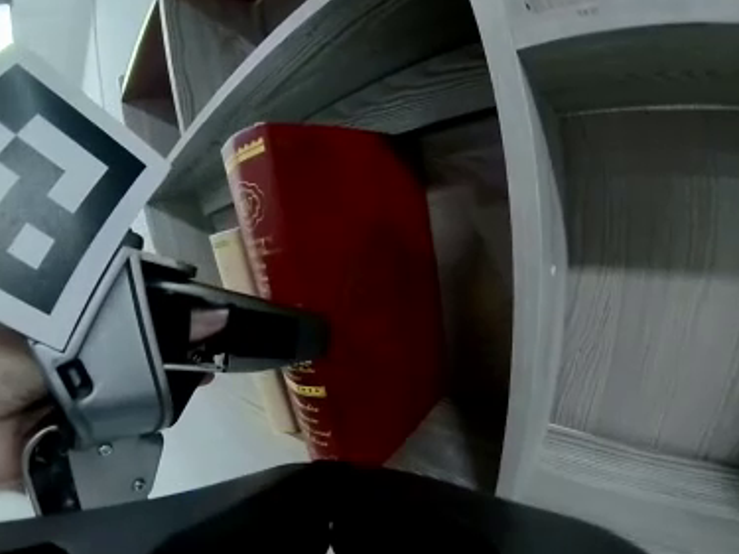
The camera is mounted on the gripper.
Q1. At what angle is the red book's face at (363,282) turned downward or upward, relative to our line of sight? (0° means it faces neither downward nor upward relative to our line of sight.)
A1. down by 2 degrees

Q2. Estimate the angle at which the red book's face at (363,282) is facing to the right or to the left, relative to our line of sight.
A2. right by 47 degrees

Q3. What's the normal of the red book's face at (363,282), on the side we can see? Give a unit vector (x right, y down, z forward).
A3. (0.74, 0.01, -0.67)

